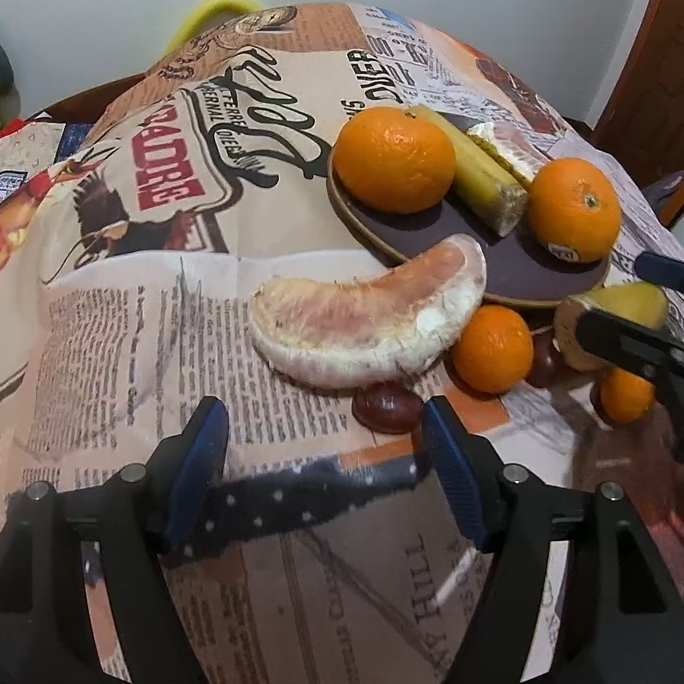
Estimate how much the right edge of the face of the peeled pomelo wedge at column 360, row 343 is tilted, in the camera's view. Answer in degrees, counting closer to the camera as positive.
1
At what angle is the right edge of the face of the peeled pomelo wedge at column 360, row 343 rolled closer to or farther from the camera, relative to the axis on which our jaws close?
Closer by 6°.
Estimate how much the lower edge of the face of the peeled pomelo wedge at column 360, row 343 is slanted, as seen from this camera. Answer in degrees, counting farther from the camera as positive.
-27
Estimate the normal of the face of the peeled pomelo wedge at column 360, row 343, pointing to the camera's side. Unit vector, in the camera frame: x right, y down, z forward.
(-0.06, -0.46, -0.89)
